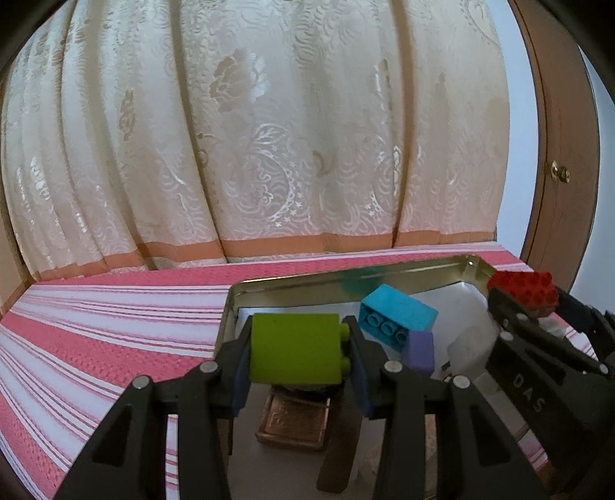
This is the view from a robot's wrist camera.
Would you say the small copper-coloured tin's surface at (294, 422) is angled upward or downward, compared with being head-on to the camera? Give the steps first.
Normal (right, down, forward): [-0.02, -0.88, -0.47]
Result: Up
